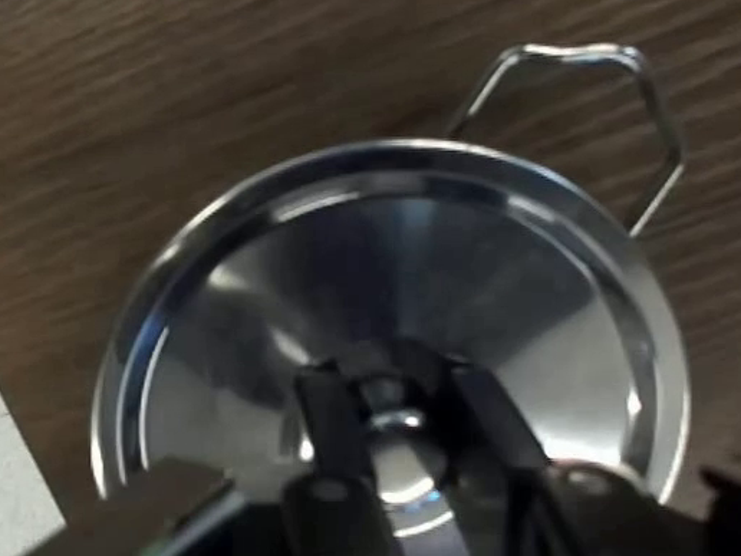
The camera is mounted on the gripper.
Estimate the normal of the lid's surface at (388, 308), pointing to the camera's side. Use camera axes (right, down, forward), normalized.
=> x=0.08, y=0.22, z=-0.97
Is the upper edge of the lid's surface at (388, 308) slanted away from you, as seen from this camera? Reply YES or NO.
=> NO
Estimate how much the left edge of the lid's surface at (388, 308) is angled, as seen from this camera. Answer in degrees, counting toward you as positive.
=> 6
